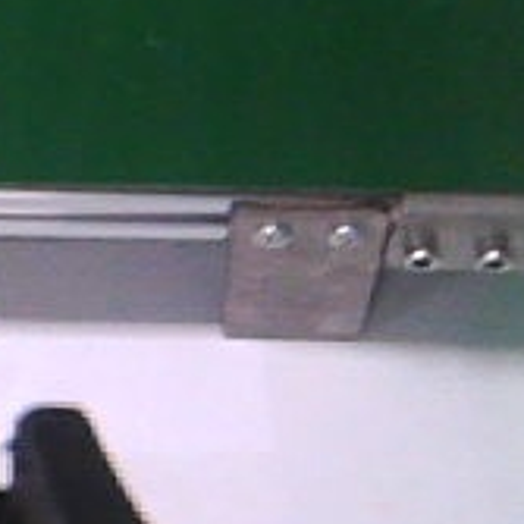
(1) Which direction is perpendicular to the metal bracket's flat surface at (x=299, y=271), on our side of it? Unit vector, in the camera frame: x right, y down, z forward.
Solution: [0.04, 0.89, -0.45]
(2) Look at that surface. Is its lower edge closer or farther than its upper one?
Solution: Farther.
